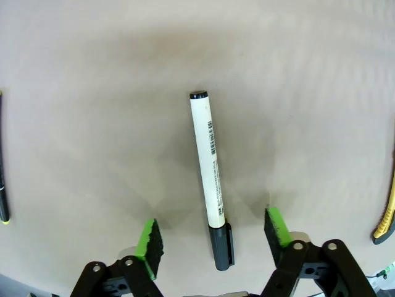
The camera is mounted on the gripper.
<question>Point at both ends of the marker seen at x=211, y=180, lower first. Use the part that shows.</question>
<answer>x=224, y=270 and x=196, y=91</answer>
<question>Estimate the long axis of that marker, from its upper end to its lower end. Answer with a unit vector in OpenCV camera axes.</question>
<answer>[0.16, 0.93, 0.32]</answer>
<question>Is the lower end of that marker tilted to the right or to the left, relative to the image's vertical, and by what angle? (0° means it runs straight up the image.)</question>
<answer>9° right</answer>
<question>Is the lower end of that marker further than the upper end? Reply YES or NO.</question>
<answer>YES</answer>
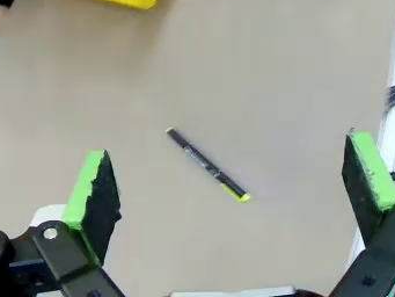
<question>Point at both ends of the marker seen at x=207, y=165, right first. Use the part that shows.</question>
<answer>x=248, y=200 and x=168, y=129</answer>
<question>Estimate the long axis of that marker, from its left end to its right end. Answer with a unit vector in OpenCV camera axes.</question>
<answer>[0.72, 0.66, -0.22]</answer>
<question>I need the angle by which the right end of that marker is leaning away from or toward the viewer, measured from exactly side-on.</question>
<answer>10° toward</answer>
